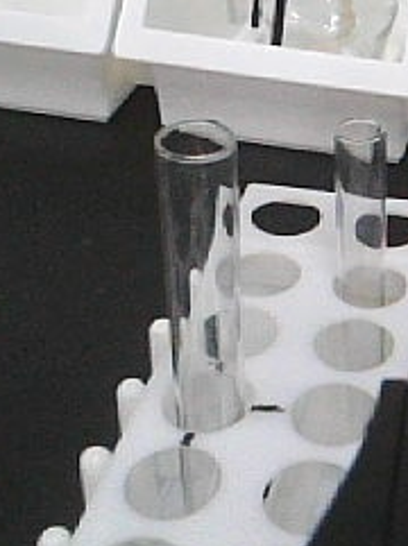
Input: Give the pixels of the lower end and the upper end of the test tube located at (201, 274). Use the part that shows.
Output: (207, 431) and (195, 120)
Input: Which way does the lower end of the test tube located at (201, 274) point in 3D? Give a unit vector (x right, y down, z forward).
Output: x=0.04, y=0.78, z=0.62
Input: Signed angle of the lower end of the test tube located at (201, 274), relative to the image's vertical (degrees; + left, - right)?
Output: -2
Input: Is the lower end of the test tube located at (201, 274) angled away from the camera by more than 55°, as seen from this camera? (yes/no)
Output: no
